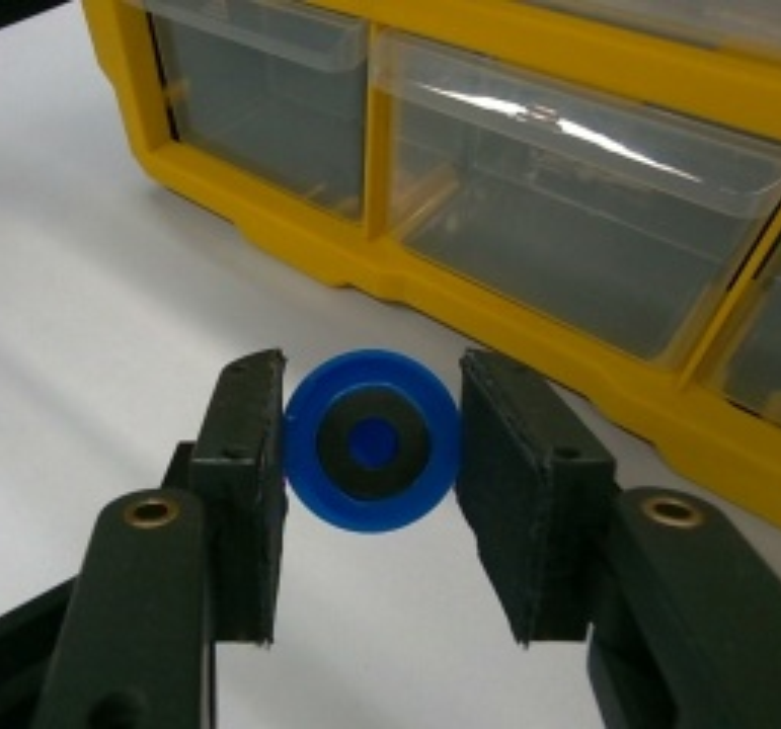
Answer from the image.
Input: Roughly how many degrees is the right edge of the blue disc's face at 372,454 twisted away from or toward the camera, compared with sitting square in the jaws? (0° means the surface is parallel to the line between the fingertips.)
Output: 3 degrees away
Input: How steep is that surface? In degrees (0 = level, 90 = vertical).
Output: 47 degrees
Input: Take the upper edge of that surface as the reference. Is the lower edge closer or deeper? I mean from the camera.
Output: Deeper
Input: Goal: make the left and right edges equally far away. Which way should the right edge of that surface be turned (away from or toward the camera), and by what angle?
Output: Turn it 8 degrees toward the camera
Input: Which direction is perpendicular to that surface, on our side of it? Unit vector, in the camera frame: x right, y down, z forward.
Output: (0.16, 0.10, -0.98)
